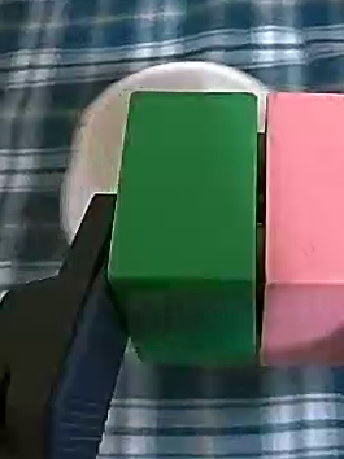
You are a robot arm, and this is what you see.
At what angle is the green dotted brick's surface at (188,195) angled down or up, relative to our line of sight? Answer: 32 deg up.
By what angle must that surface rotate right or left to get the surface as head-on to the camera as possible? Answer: Turn it 9 deg right.
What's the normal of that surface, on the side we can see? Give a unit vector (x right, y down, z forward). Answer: (-0.15, -0.50, -0.86)
